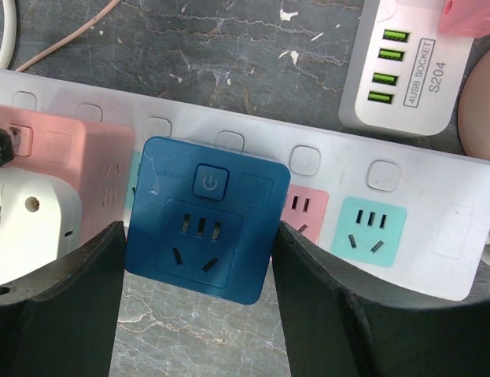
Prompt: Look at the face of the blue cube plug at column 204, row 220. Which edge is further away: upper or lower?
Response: lower

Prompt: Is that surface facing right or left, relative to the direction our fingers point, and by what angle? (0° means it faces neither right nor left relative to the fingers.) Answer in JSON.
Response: {"direction": "left", "degrees": 10}

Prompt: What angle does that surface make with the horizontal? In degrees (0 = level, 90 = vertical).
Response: 1 degree

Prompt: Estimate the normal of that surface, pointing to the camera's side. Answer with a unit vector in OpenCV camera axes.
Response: x=0.00, y=0.13, z=-0.99

